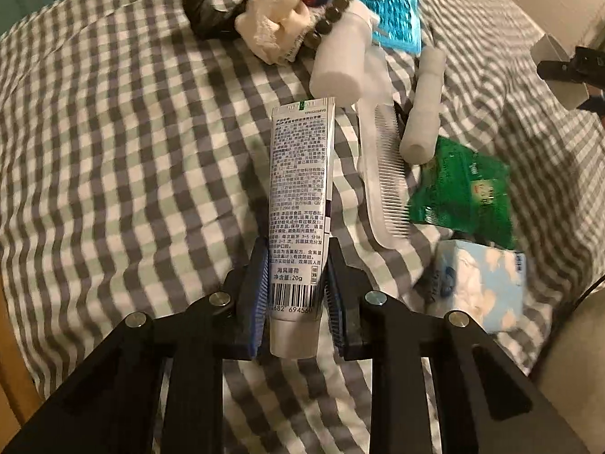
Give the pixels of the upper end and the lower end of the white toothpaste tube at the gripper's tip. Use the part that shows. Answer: (304, 96) and (293, 359)
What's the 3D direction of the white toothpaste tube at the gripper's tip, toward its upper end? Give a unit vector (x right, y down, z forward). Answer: [0.04, -1.00, 0.01]
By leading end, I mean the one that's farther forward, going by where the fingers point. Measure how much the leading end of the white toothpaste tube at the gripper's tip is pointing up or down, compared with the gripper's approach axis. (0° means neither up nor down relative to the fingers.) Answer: Up by 63°
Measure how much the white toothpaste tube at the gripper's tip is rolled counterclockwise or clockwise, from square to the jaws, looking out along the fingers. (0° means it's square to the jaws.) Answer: Clockwise by 2°
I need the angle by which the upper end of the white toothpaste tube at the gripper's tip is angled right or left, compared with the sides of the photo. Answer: Right by 2°
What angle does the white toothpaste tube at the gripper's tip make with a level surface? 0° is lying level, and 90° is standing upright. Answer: 13°
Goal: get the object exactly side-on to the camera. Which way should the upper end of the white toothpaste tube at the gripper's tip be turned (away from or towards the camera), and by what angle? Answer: 0°
